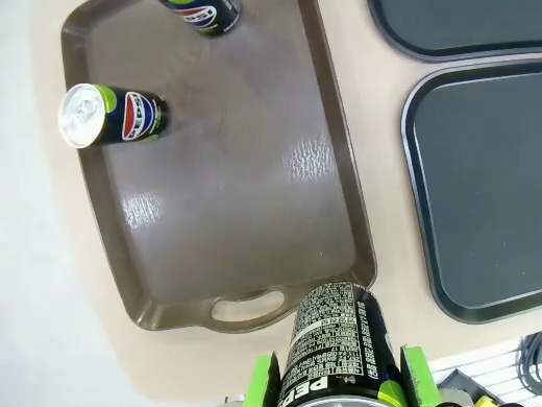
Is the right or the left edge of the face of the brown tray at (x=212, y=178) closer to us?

the right edge

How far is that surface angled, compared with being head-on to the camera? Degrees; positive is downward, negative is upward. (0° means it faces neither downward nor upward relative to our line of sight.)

6

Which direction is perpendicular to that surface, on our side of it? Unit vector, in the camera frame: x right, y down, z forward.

x=-0.20, y=0.17, z=-0.97

